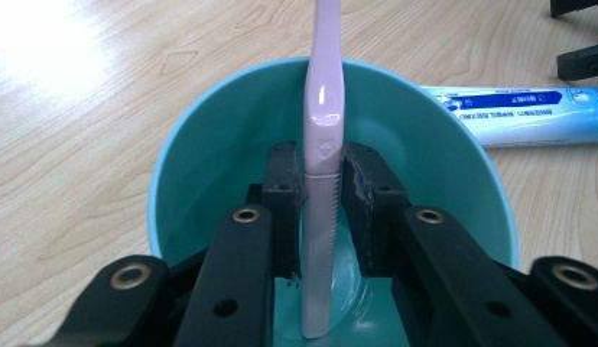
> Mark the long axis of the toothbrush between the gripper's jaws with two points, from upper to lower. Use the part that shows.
329,0 and 315,338
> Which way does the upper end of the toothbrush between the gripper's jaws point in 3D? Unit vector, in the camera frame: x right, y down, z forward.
[0.01, -0.94, -0.34]
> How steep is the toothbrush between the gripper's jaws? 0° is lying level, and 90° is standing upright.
46°
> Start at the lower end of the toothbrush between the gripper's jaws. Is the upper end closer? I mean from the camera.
Yes
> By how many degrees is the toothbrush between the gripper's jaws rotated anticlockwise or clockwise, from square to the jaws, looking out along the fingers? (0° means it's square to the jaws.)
Clockwise by 1°
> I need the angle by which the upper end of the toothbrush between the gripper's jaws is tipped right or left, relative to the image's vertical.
Right by 2°
